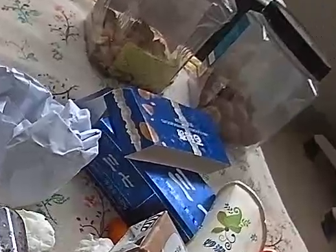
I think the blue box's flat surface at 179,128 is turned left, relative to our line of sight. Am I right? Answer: Nope.
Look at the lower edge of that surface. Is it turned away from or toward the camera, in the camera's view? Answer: Toward.
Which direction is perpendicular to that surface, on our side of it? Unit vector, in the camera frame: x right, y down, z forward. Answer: (0.61, -0.62, -0.49)
